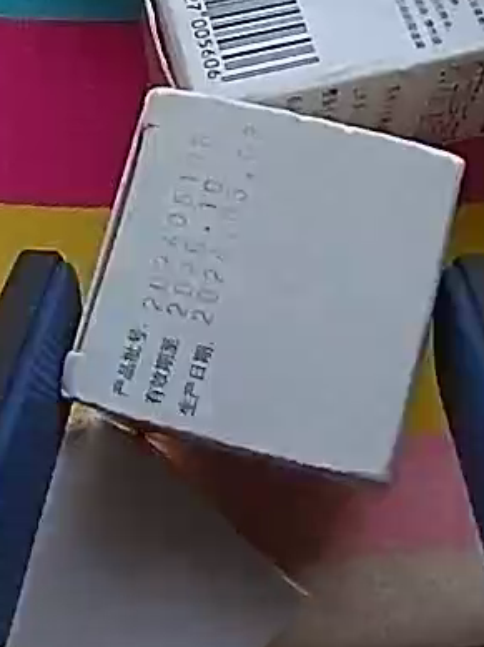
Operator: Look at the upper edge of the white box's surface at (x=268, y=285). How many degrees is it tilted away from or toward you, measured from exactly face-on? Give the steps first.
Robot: Normal (right, down, forward): [-0.06, -0.18, -0.98]
Result: 12 degrees away from me
